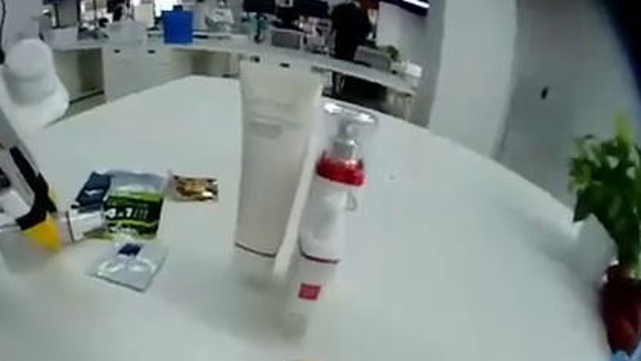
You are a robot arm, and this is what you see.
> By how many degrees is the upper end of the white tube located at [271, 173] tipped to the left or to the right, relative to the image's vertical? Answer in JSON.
{"direction": "right", "degrees": 9}
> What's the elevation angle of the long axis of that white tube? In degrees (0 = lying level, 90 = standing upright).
88 degrees
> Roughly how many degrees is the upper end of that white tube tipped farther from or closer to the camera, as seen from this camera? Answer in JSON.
{"direction": "closer", "degrees": 26}
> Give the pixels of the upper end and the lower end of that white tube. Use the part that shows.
[284, 66] and [249, 280]
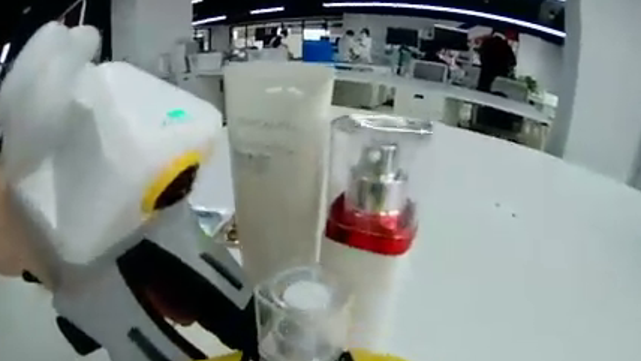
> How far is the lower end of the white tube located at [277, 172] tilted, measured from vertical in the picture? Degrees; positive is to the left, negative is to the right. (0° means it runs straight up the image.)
-1
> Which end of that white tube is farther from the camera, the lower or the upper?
Lower
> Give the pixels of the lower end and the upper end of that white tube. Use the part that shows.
[279, 282] and [276, 62]
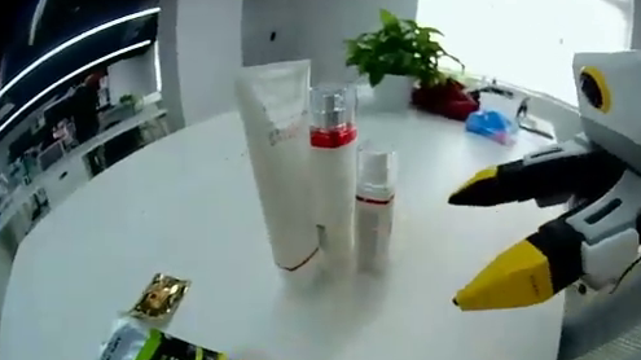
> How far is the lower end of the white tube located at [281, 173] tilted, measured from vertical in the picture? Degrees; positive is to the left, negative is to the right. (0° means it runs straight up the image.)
-8
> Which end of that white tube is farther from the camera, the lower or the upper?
Lower
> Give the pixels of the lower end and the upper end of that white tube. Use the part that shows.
[301, 283] and [272, 63]
